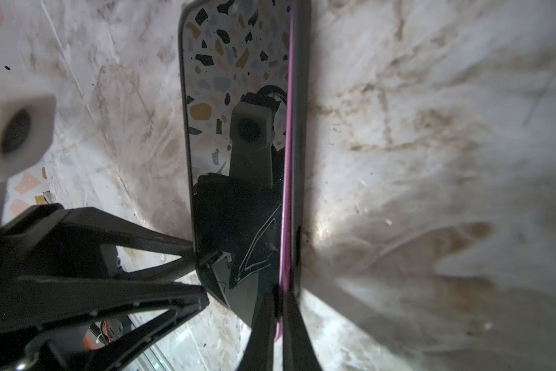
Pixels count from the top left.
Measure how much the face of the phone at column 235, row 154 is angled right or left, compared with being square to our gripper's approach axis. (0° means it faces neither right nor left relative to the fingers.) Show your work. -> Normal (right, down, forward): [-0.54, 0.19, -0.82]
Fingers: [0.00, -0.46, 0.89]
Result: 34 deg left.
